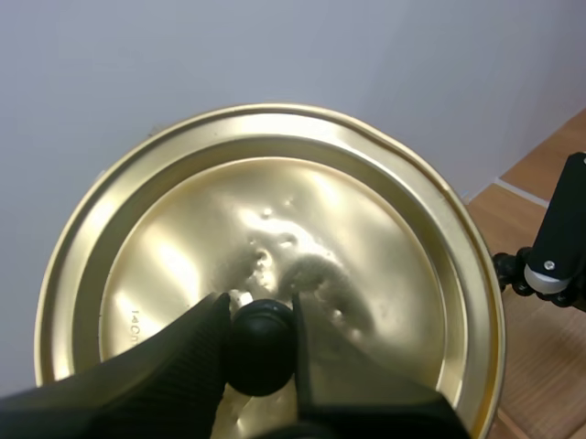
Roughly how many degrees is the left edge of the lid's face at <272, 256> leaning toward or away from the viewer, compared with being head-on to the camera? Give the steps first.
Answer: Normal (right, down, forward): x=-0.05, y=-0.08, z=-1.00
Result: 6° away from the viewer
